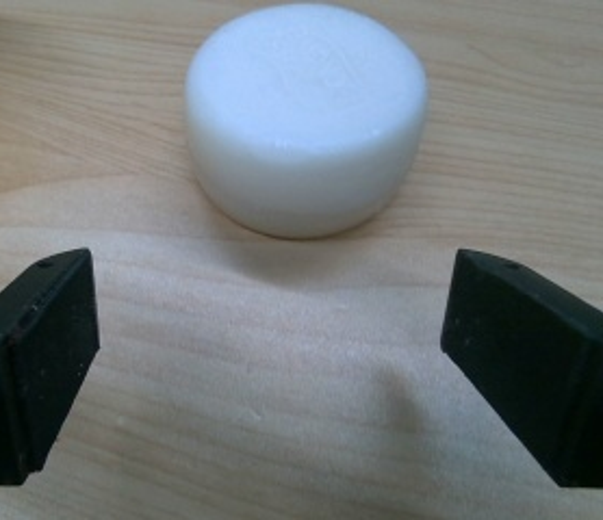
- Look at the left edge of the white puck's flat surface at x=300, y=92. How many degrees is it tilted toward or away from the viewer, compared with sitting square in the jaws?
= away from the viewer by 2°
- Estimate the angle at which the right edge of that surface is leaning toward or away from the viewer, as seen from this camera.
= away from the viewer by 8°
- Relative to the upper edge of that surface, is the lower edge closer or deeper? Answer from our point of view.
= closer
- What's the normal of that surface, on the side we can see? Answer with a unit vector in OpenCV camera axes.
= [0.11, -0.48, -0.87]
